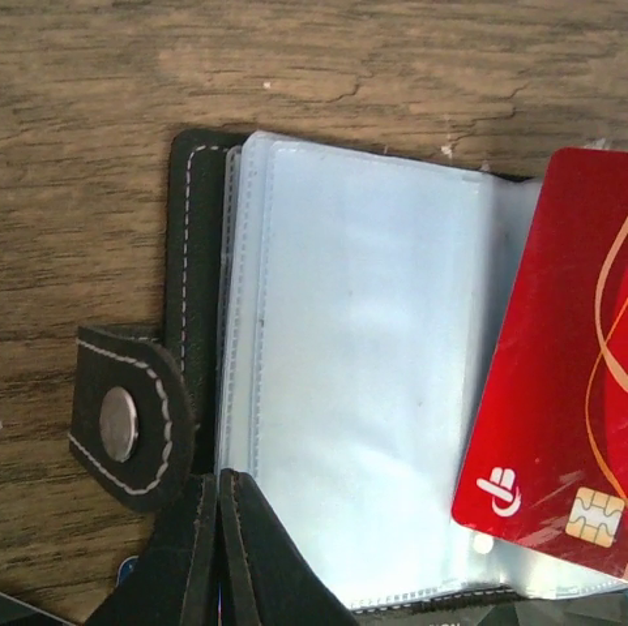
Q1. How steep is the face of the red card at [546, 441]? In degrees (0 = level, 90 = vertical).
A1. 36°

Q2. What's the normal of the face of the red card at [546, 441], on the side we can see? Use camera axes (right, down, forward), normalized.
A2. x=-0.19, y=-0.03, z=-0.98

